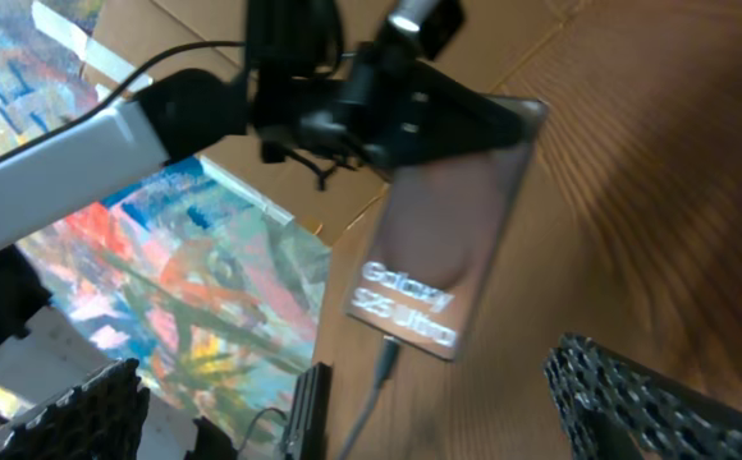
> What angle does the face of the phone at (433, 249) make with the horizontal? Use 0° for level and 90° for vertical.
44 degrees.
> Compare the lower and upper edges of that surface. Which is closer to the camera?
Lower.
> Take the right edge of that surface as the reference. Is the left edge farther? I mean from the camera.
Yes.
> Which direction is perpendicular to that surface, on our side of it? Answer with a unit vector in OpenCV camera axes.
[-0.35, -0.23, -0.91]
